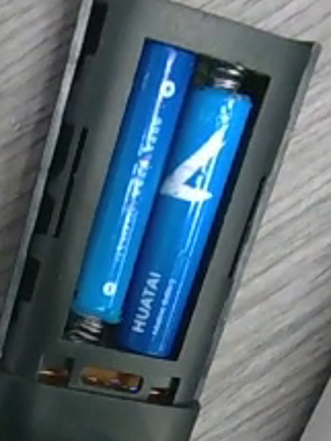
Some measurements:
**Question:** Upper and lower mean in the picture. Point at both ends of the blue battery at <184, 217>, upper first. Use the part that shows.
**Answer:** <231, 66> and <141, 354>

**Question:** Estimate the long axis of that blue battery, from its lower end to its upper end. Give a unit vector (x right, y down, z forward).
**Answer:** x=0.27, y=-0.96, z=-0.05

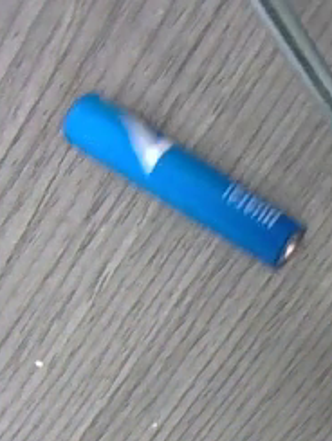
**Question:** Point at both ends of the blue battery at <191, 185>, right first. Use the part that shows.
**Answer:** <292, 252> and <71, 107>

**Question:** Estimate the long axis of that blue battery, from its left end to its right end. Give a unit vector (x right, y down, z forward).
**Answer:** x=0.76, y=0.50, z=-0.40

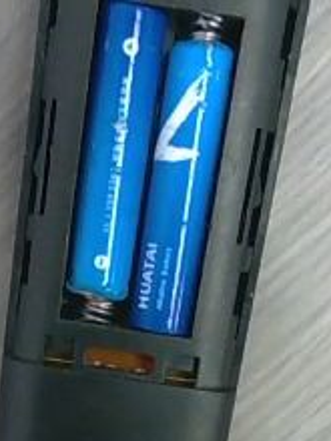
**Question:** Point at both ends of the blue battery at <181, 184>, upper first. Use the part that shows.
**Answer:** <207, 16> and <157, 333>

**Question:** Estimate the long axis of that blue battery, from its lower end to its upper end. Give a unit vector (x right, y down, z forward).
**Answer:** x=0.15, y=-0.99, z=0.03

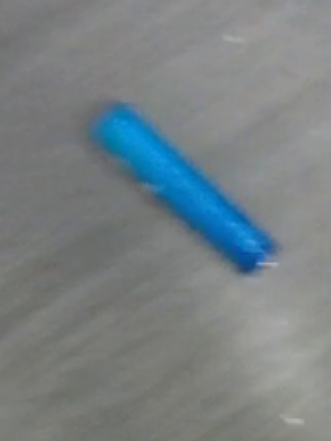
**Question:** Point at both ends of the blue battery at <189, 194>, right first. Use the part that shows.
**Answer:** <269, 267> and <101, 113>

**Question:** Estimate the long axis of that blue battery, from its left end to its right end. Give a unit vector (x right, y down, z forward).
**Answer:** x=0.75, y=0.66, z=-0.02

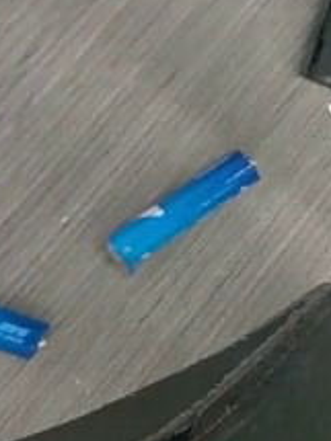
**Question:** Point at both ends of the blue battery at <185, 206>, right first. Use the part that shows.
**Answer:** <252, 161> and <114, 254>

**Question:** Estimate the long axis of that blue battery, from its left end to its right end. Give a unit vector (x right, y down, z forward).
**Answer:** x=0.80, y=-0.60, z=-0.04

